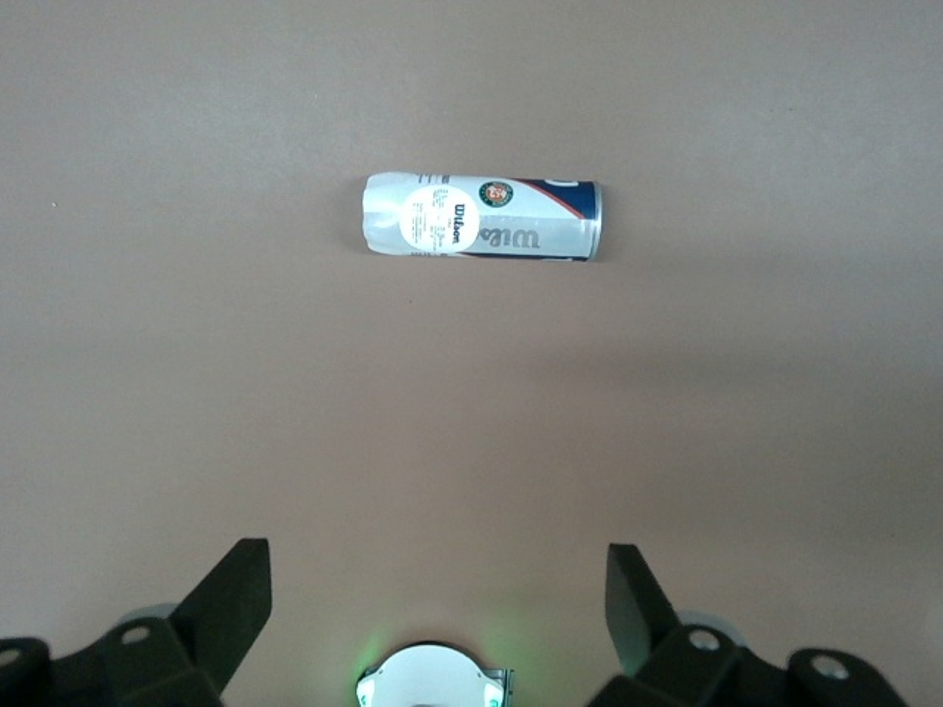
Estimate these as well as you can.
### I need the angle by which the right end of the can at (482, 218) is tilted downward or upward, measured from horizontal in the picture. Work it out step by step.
Ends: right (601, 223); left (363, 214)
Result: 2° downward.

